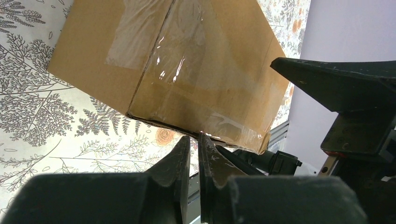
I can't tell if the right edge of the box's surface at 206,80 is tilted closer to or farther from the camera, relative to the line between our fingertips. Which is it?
Farther
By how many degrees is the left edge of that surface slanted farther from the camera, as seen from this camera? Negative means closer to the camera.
-49
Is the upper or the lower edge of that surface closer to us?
Upper
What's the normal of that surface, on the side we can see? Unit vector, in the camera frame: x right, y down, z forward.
[0.71, 0.27, -0.65]
